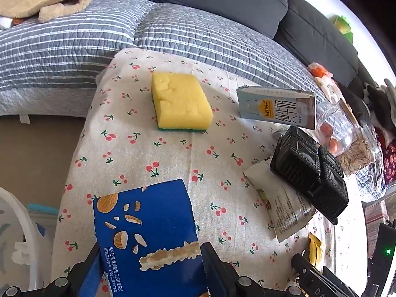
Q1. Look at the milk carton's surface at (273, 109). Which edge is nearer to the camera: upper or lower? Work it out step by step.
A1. Normal (right, down, forward): x=-0.55, y=0.49, z=-0.68
Result: upper

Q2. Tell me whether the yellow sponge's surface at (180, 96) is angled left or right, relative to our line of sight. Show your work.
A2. Normal (right, down, forward): x=0.30, y=-0.56, z=-0.77
Result: right

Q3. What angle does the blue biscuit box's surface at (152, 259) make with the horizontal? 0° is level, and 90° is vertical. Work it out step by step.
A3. Normal (right, down, forward): x=0.23, y=-0.53, z=-0.81
Up: x=0.38, y=-0.56, z=-0.74
Result: 9°

